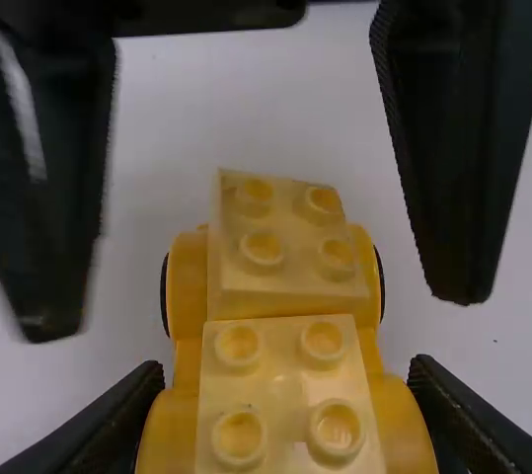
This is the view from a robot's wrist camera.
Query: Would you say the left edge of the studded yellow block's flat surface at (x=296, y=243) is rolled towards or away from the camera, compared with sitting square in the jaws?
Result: towards
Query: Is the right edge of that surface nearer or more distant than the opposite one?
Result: more distant
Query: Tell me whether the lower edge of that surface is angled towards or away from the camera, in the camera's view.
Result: towards
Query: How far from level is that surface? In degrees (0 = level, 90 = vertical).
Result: 14°
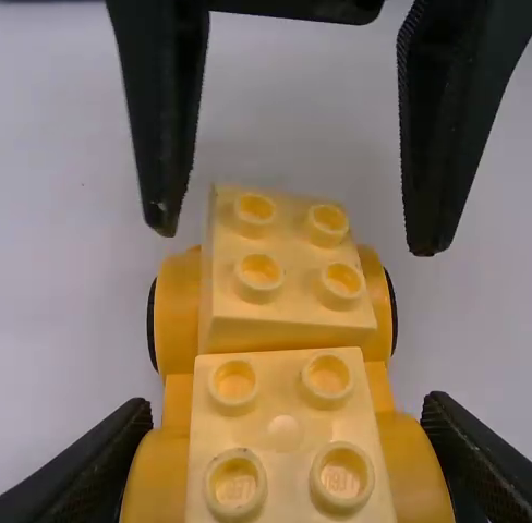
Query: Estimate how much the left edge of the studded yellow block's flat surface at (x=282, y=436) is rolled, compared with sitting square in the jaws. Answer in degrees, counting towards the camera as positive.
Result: 5
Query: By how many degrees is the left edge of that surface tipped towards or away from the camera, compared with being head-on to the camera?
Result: towards by 5°
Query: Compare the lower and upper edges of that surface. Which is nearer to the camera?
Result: lower
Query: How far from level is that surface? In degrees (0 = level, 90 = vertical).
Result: 4°
